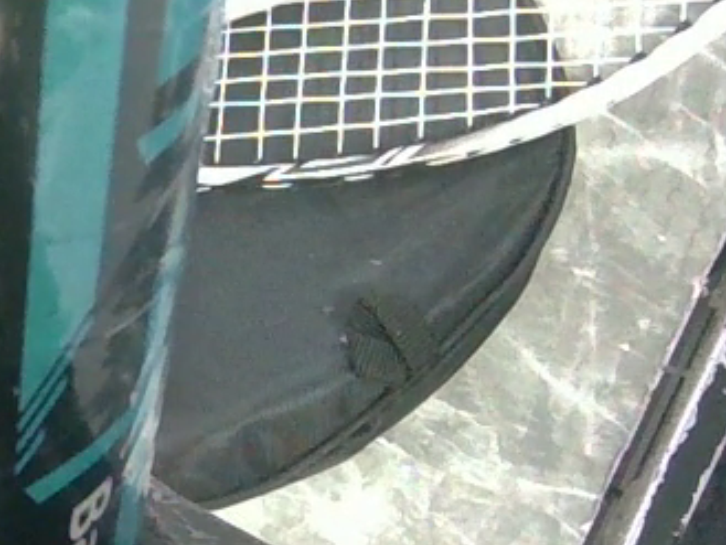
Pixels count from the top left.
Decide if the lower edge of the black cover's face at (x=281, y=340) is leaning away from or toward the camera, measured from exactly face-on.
Toward.

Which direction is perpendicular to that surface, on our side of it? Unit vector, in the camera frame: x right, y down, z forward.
x=0.05, y=-0.23, z=-0.97

